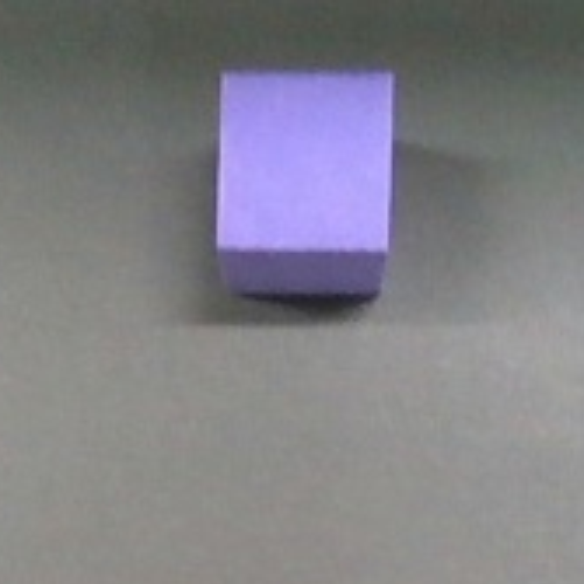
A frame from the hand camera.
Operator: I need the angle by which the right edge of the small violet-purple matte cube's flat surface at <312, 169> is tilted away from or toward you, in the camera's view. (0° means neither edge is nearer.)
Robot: 1 deg toward me
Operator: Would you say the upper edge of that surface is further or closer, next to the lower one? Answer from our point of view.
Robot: further
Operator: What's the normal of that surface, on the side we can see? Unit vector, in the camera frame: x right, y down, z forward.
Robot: x=-0.03, y=-0.23, z=-0.97
